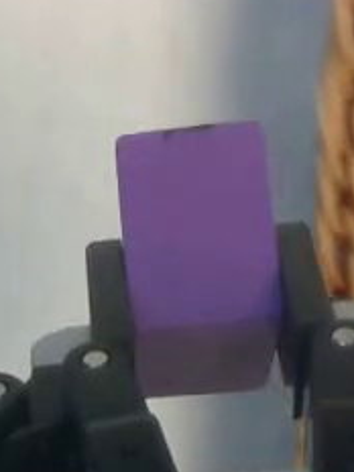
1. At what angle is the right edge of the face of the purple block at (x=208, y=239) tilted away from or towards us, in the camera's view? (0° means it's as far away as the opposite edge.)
4° away
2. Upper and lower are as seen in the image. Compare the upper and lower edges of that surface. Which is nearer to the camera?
lower
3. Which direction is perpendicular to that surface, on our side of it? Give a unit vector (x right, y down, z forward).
(0.05, -0.37, -0.93)
